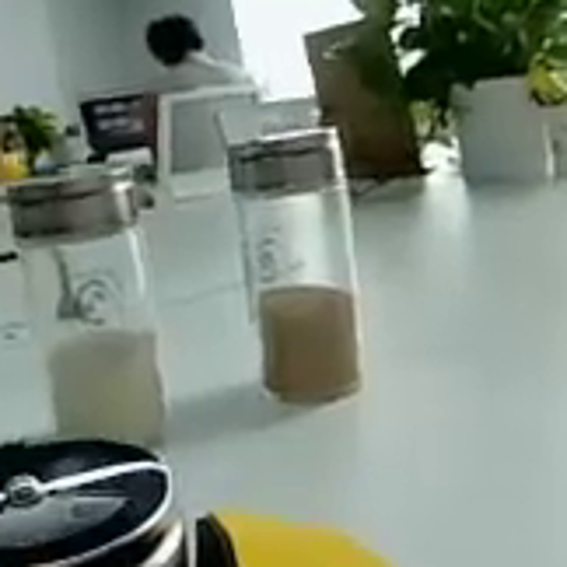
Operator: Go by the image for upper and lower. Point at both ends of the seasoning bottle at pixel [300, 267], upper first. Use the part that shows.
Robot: [277, 133] and [317, 402]
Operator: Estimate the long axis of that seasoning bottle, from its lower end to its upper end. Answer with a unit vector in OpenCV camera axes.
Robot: x=-0.15, y=-0.96, z=-0.25
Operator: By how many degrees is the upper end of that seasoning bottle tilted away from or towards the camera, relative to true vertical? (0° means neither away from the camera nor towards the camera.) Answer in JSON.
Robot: {"direction": "towards", "degrees": 1}
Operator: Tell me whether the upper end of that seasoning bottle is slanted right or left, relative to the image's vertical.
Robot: Left
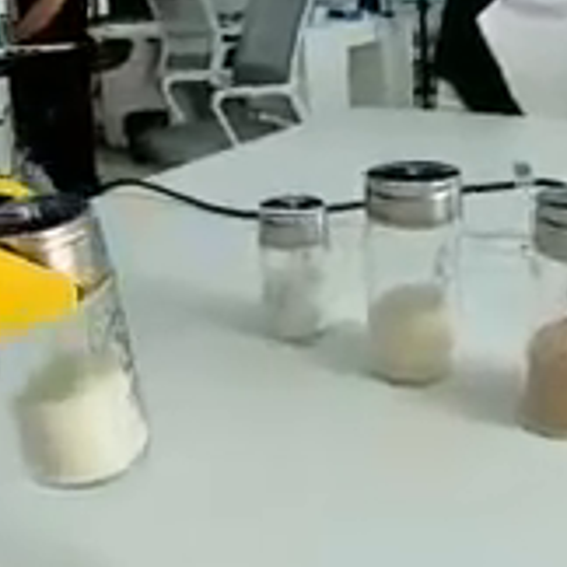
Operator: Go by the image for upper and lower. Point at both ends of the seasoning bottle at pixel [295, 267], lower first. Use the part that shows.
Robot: [297, 340] and [293, 194]
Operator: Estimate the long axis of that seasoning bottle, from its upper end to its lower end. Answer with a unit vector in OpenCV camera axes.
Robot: x=0.03, y=0.93, z=0.36
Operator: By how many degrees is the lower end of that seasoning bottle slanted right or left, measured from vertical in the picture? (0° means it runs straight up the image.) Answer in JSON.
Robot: {"direction": "right", "degrees": 2}
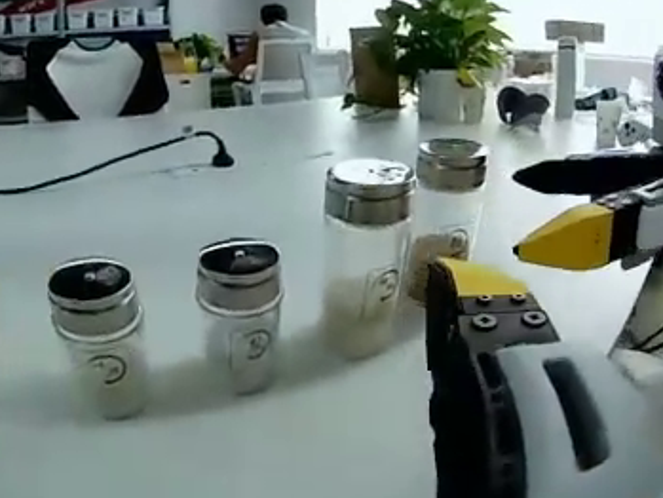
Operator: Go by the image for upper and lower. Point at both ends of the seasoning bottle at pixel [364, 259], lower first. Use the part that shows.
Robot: [352, 358] and [370, 158]
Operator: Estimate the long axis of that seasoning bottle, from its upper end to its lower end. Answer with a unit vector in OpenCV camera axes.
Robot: x=-0.02, y=0.89, z=0.46
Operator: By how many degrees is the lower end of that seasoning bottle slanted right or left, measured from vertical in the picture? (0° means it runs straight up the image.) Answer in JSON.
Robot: {"direction": "left", "degrees": 5}
